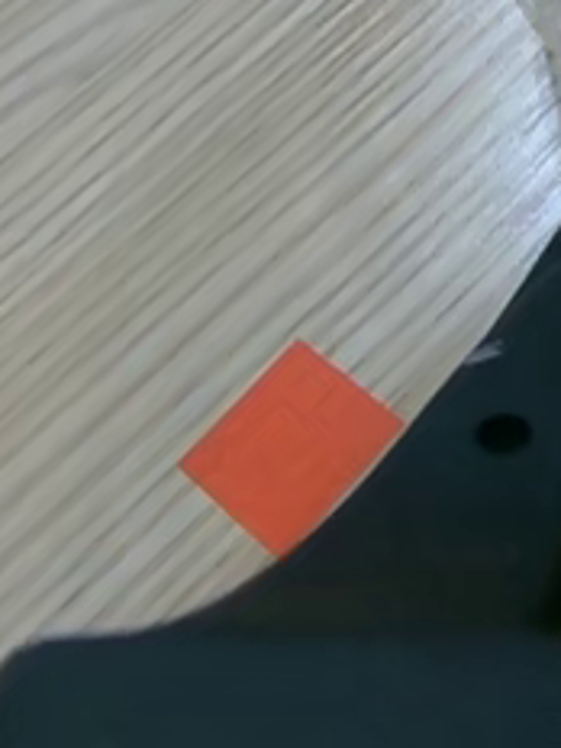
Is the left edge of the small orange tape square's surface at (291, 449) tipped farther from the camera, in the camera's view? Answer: Yes
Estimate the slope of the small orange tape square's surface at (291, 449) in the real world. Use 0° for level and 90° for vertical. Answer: 0 degrees
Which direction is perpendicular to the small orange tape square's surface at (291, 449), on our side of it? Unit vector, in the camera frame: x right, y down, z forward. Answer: [-0.42, -0.35, -0.84]
